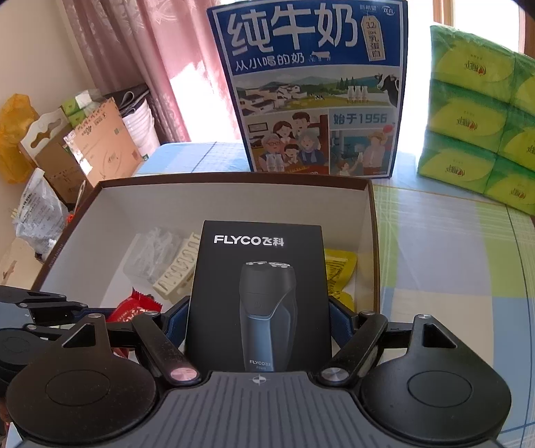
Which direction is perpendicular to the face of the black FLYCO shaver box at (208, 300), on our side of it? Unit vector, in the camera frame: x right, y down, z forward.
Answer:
[0.02, -0.59, -0.80]
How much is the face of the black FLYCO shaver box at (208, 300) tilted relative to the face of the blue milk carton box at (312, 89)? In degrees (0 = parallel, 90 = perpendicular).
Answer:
86°
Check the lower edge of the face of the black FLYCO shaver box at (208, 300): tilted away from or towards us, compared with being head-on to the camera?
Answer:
towards
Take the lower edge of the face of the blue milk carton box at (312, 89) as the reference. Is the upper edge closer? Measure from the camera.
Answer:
yes
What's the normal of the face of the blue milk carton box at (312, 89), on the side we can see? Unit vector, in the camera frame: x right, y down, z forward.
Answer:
[-0.02, 0.76, -0.65]
